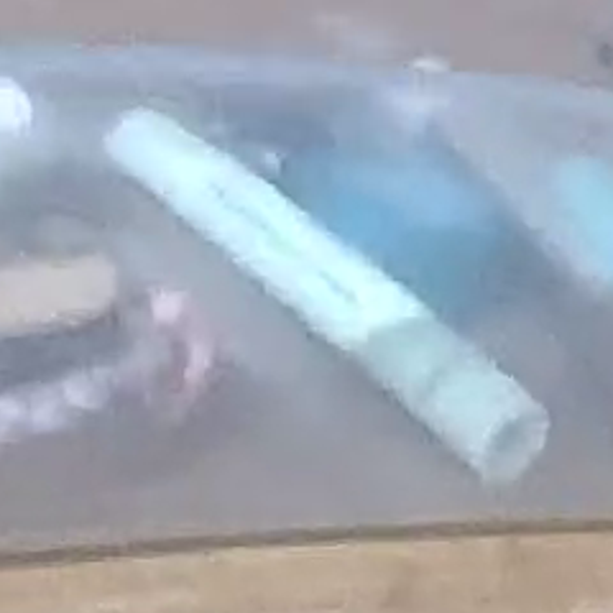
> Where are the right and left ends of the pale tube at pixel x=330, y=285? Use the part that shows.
x=534, y=465 and x=116, y=118
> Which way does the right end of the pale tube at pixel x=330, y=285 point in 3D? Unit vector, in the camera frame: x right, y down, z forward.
x=0.57, y=0.46, z=0.68
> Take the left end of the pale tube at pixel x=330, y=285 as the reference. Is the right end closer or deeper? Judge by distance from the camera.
deeper
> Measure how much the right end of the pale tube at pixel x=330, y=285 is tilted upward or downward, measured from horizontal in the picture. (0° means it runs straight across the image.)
downward by 40°
